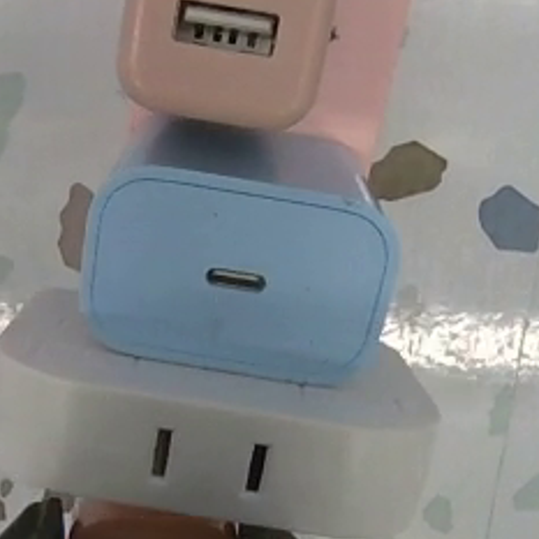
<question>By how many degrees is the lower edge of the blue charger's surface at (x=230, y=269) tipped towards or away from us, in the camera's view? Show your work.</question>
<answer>Normal (right, down, forward): x=0.02, y=0.26, z=-0.96
Result: 15 degrees away from us</answer>
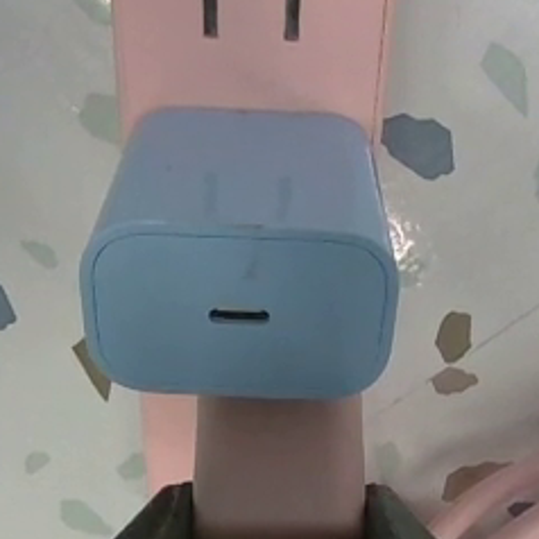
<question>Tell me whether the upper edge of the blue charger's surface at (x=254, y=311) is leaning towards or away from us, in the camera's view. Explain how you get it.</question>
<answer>Normal (right, down, forward): x=-0.05, y=0.43, z=-0.90
Result: Towards us</answer>
